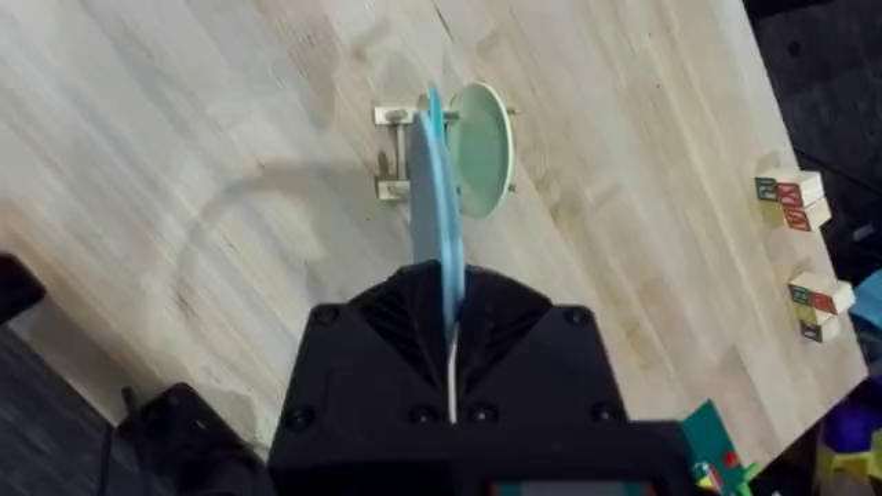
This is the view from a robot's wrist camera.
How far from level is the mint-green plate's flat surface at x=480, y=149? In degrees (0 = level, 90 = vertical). 81 degrees
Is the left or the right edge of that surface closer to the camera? the right edge
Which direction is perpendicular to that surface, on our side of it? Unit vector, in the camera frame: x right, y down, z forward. [-0.90, 0.11, -0.41]
